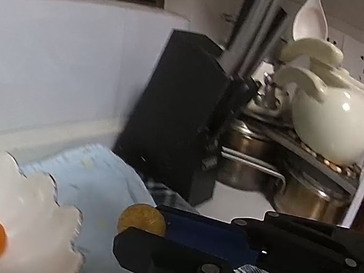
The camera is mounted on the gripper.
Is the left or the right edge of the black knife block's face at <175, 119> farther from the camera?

Left

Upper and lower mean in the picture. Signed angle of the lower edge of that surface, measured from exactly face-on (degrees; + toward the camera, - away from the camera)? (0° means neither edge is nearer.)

-7

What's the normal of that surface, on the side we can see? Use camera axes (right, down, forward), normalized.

x=-0.58, y=0.13, z=-0.80

